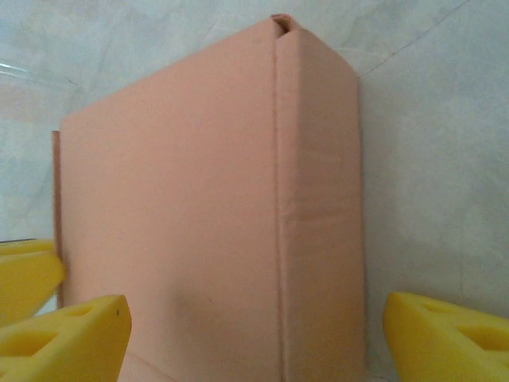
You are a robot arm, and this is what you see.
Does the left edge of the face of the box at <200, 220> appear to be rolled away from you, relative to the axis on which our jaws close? Yes
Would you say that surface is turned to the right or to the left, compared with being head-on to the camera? To the left
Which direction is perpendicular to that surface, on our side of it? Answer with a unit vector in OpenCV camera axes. [-0.63, 0.00, -0.78]
